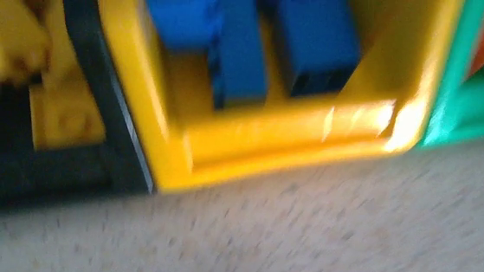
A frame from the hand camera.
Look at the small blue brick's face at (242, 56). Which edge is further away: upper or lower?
Upper
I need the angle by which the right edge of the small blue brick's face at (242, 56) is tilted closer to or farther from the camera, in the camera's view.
6° farther
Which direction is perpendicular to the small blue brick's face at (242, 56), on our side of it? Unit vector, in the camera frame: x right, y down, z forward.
(0.09, -0.34, -0.94)
